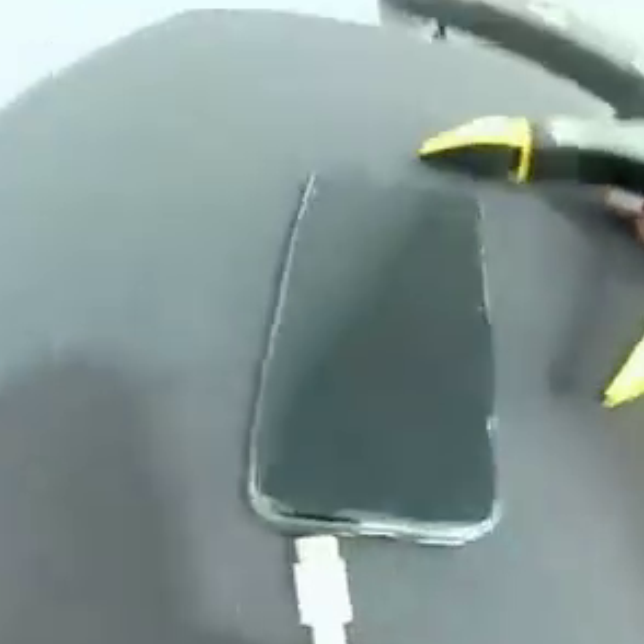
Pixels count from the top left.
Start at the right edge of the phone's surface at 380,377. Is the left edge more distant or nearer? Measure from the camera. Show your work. Normal (right, down, forward): (0.10, -0.62, -0.78)
Result: Nearer
